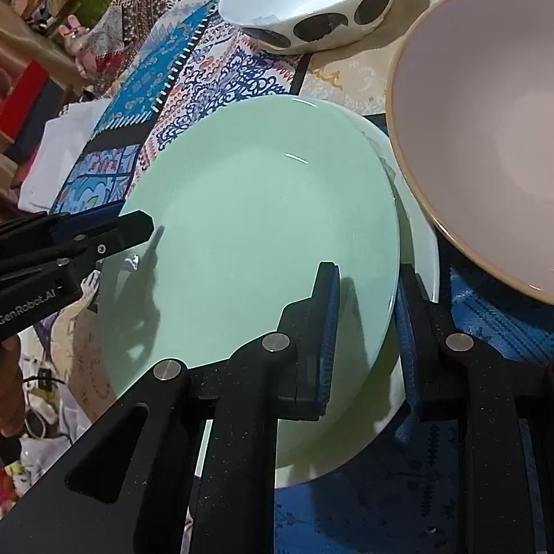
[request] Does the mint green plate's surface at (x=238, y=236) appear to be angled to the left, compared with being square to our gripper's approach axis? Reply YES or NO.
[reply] YES
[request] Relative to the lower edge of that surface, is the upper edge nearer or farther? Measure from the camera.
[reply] Farther
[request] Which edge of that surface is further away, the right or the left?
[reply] The left edge
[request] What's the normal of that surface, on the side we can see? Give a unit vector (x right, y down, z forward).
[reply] (-0.52, -0.17, -0.84)
